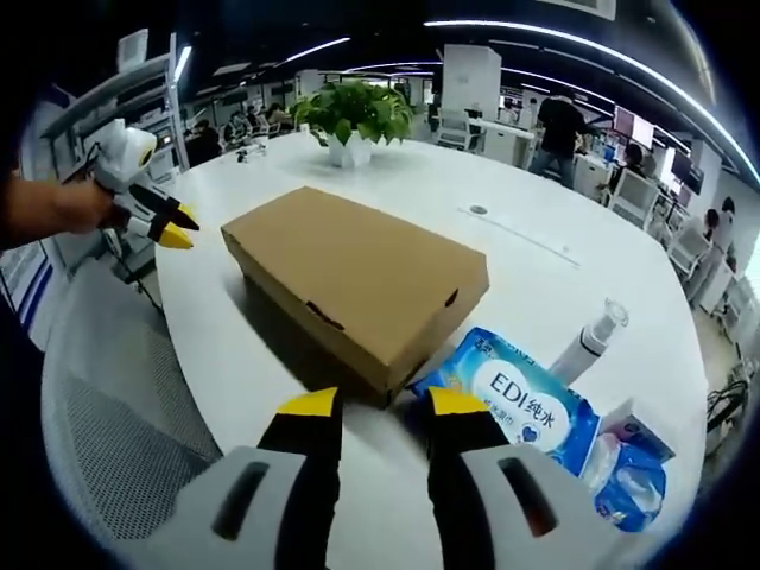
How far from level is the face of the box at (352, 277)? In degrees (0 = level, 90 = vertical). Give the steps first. Normal (right, down, forward): [-0.03, -0.72, -0.69]
Up: [-0.01, -0.73, -0.68]
Result: 1 degree
